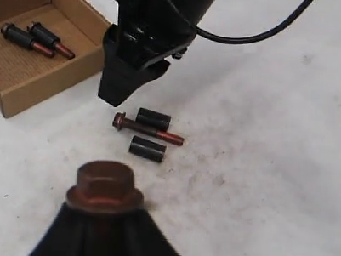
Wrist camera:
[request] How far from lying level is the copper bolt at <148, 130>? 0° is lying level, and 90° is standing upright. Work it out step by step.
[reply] Ends: right <183, 142>; left <113, 119>
Axis, left to right (right, down, forward): x=0.95, y=0.32, z=0.04
Up: x=0.16, y=-0.60, z=-0.78
Result: 4 deg
